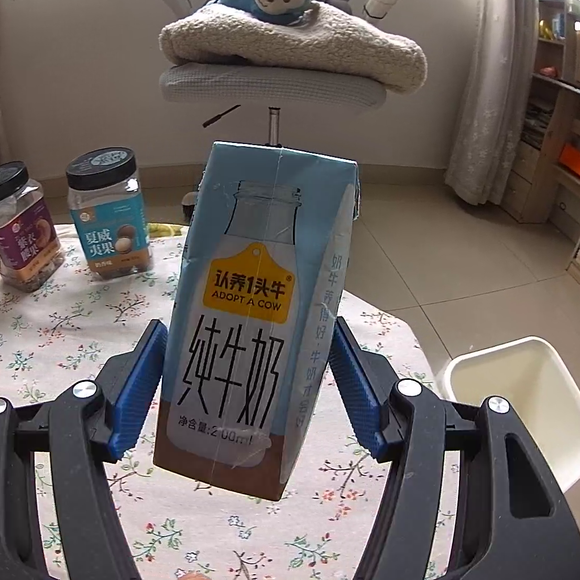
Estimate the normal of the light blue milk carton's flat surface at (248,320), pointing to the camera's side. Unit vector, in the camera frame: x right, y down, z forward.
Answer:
x=-0.02, y=-0.03, z=-1.00
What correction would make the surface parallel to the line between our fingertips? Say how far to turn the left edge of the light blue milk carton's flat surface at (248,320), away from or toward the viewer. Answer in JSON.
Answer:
{"turn": "toward", "degrees": 9}
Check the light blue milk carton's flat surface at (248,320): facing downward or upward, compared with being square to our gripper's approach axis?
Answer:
up
